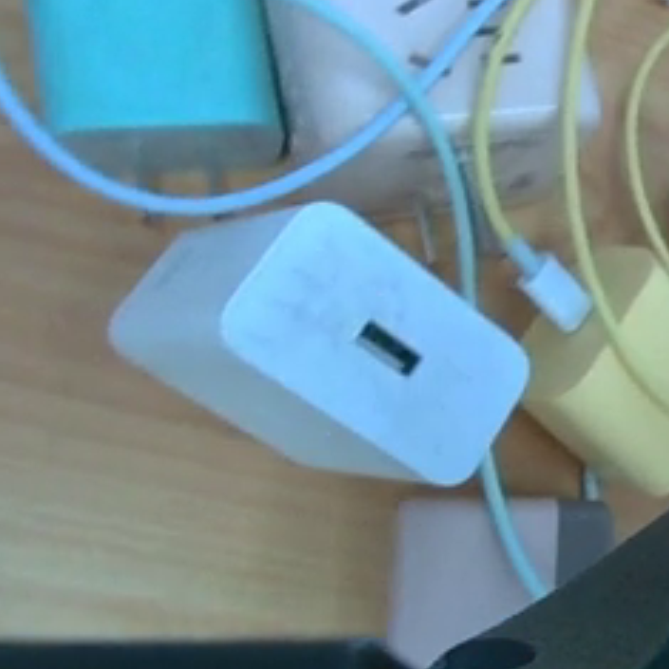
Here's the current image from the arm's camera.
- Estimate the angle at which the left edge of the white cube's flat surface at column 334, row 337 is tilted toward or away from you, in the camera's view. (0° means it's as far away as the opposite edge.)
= toward by 23 deg
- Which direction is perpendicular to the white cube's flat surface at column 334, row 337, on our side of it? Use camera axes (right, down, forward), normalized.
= [0.39, 0.00, -0.92]
